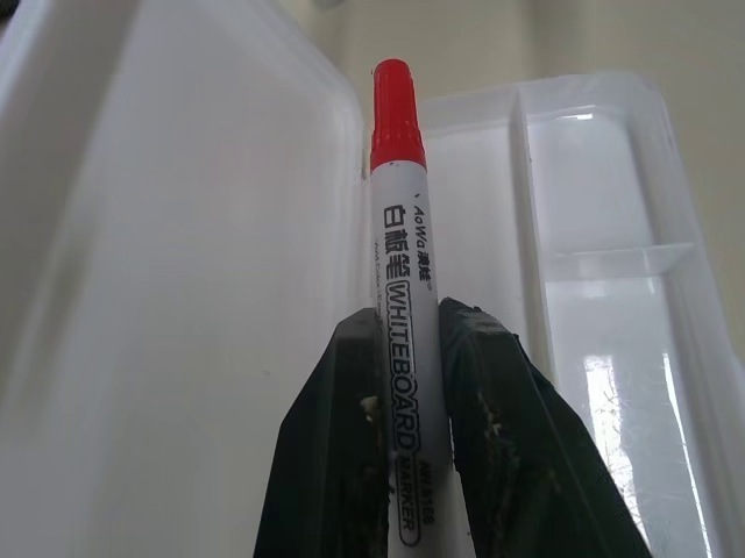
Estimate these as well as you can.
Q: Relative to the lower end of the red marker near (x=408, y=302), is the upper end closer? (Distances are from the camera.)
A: Nope
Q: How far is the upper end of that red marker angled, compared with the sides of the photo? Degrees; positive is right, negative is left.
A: -4
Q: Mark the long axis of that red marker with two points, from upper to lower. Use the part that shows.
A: (x=389, y=59) and (x=427, y=557)
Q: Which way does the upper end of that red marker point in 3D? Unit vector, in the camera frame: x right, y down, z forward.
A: x=-0.05, y=-0.94, z=0.34
